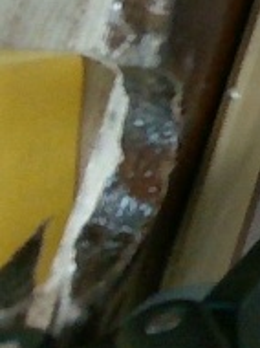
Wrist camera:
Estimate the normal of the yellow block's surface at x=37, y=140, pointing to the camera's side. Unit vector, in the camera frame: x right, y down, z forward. x=0.47, y=0.16, z=-0.87
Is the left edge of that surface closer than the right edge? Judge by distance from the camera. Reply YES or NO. YES
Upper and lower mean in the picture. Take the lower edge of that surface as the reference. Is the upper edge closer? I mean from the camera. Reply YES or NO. YES
